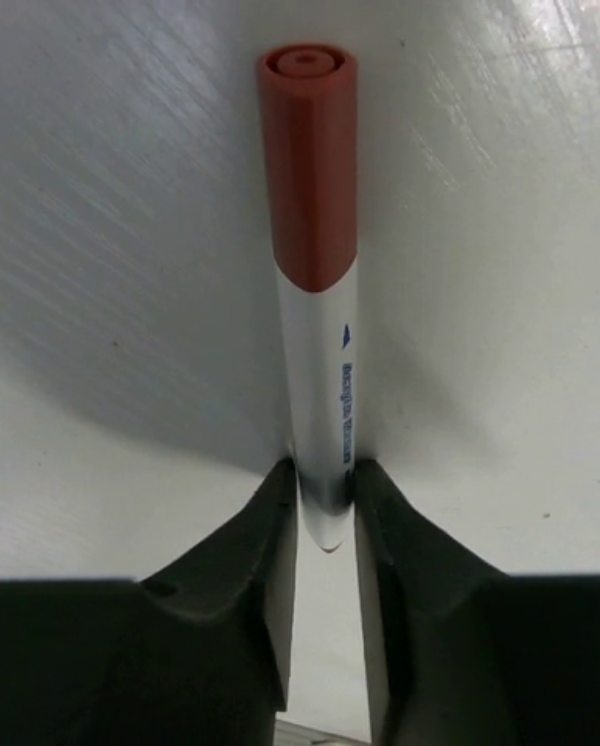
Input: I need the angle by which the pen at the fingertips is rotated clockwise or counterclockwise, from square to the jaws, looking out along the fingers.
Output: 2° counterclockwise.
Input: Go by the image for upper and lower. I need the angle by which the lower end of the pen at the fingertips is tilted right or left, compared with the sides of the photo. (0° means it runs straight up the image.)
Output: 4° right.
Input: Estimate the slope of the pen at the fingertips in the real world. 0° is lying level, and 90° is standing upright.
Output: 1°.
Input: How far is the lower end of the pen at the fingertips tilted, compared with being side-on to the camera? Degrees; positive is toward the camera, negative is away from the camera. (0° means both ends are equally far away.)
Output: -51
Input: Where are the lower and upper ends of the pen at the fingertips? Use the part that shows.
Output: (333, 549) and (299, 44)
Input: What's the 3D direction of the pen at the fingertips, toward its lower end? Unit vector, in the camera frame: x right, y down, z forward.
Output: [0.07, 0.66, 0.75]
